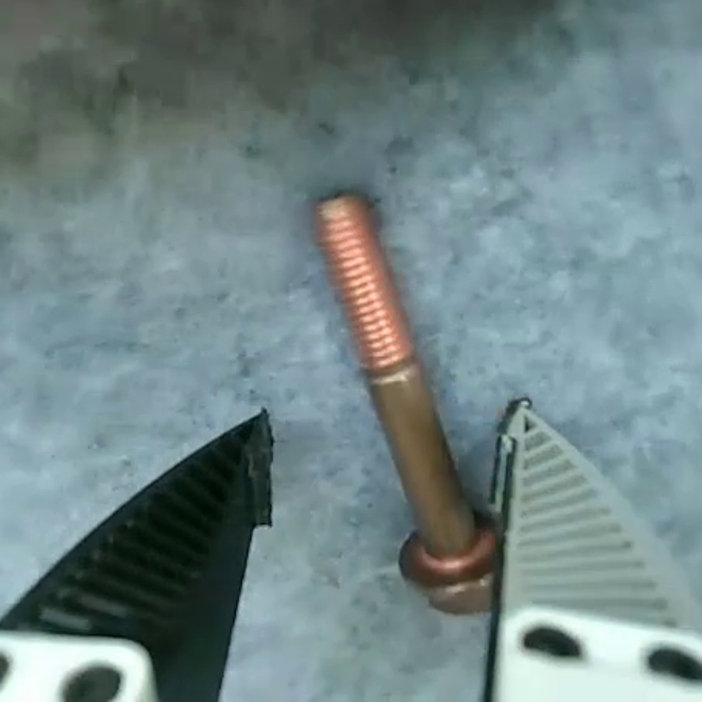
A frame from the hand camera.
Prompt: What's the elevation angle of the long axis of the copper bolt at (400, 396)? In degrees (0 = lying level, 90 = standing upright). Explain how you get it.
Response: Ends: upper (338, 196); lower (467, 614)
Axis, lower to upper (right, down, forward): x=-0.29, y=-0.89, z=-0.35
Up: x=0.04, y=0.36, z=-0.93
Result: 1 degree

